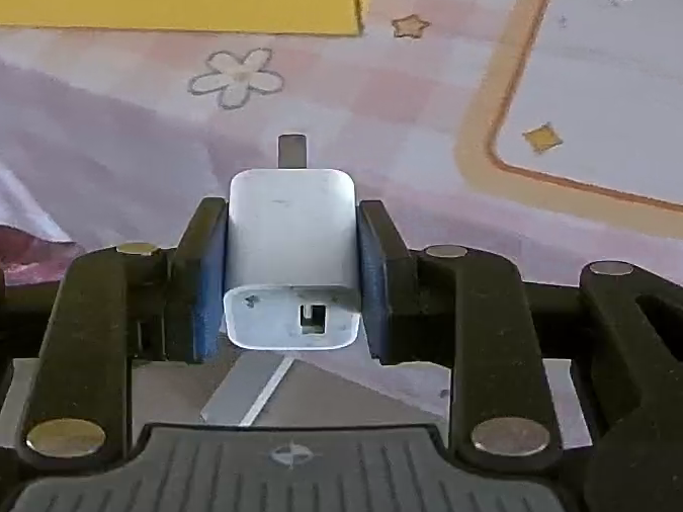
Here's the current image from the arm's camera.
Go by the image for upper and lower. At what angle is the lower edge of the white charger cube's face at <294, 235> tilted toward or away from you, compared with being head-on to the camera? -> toward me by 35°
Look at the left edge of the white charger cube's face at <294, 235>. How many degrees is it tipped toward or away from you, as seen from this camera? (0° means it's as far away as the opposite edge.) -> toward me by 1°
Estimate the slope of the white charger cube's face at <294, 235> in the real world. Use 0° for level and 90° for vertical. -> 10°
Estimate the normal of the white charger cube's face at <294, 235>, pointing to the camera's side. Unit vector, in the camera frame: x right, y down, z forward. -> x=0.06, y=-0.55, z=-0.83
